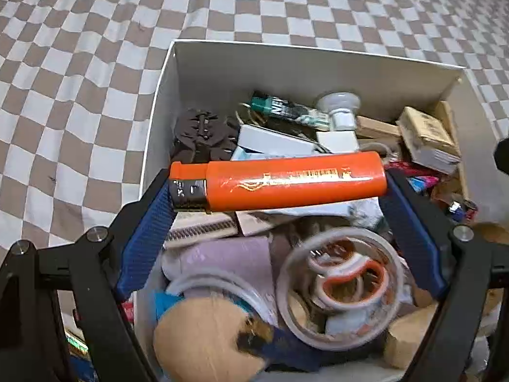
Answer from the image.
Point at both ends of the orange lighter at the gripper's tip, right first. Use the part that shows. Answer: (385, 172) and (169, 189)
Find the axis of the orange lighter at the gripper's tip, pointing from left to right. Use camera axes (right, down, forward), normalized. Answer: [1.00, -0.07, 0.00]
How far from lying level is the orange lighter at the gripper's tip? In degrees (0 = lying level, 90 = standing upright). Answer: 8 degrees.
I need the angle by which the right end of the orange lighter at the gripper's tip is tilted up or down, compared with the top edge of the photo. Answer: 4 degrees up.
